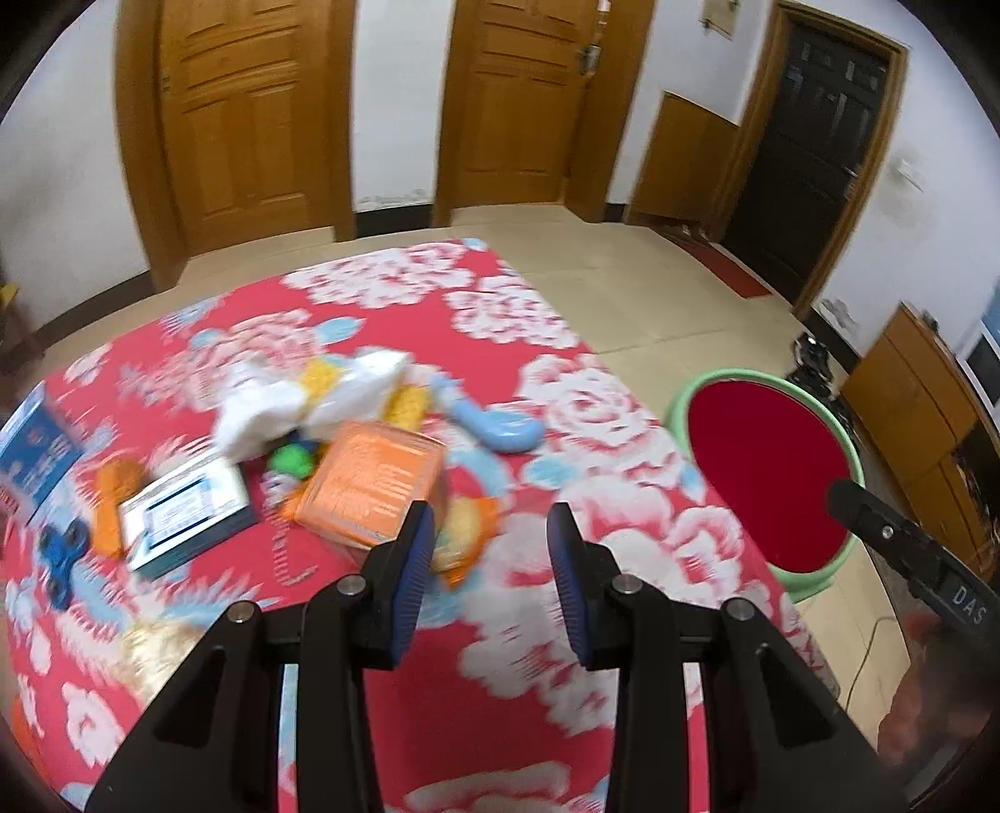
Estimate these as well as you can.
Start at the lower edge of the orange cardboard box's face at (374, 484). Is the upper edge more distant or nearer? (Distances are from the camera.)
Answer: More distant
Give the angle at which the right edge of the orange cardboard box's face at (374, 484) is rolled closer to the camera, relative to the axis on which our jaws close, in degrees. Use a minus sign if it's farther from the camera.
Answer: -1
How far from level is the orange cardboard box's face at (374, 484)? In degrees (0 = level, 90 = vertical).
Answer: 8 degrees
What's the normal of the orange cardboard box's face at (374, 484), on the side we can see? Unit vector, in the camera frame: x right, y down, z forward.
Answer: x=0.04, y=-0.56, z=-0.82
